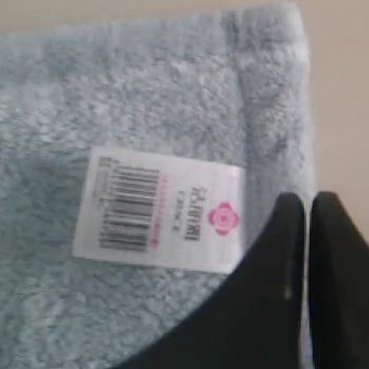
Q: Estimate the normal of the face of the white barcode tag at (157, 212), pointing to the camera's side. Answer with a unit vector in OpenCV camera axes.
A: (-0.26, -0.13, -0.96)
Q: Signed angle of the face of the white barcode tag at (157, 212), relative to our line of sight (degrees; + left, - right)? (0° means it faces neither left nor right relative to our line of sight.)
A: 17
